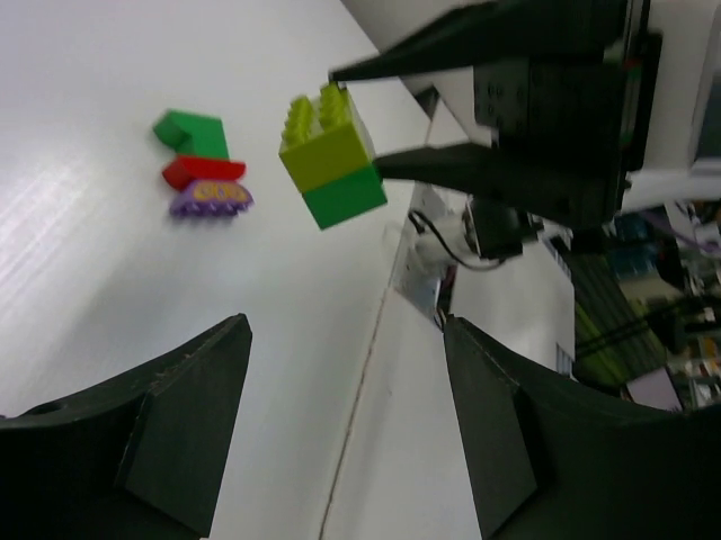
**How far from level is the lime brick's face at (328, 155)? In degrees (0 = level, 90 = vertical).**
64°

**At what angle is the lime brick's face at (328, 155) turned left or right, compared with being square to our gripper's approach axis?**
right by 4°

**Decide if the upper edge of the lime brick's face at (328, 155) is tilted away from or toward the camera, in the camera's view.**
toward

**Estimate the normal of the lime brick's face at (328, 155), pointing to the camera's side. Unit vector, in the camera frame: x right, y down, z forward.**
x=0.06, y=0.58, z=-0.81

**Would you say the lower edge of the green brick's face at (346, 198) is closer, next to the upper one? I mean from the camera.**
no

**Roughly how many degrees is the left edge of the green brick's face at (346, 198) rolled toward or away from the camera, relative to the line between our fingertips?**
toward by 4°

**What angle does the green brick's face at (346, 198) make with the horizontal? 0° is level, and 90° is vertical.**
64°

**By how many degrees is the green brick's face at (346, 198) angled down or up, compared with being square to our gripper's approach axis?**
up by 14°

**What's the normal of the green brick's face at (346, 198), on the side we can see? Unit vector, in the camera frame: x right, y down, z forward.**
x=0.06, y=0.58, z=-0.81

